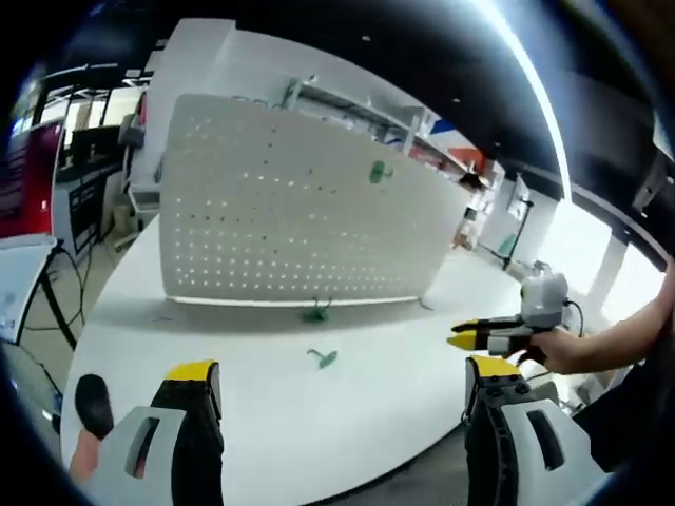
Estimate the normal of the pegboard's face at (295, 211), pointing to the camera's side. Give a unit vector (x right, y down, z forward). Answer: [0.40, 0.47, -0.79]
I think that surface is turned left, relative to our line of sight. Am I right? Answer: no
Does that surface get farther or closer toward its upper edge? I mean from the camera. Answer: closer
